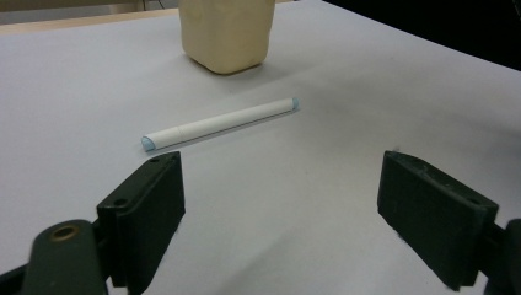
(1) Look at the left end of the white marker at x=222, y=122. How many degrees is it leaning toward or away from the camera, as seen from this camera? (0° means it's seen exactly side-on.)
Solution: Toward the camera by 24°
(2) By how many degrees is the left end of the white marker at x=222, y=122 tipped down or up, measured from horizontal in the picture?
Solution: Down by 15°
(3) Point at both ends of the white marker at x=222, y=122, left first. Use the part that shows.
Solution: x=142, y=144 and x=298, y=101
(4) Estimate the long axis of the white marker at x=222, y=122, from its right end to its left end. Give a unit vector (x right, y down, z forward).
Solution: (-0.83, 0.29, -0.48)
